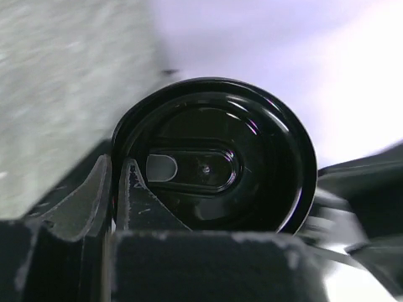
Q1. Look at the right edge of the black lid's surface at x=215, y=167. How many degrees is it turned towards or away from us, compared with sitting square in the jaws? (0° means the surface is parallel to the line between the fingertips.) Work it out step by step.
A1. Normal (right, down, forward): (0.13, 0.08, -0.99)
Line between the fingertips: (0.98, 0.00, 0.20)
Result: 3° towards us

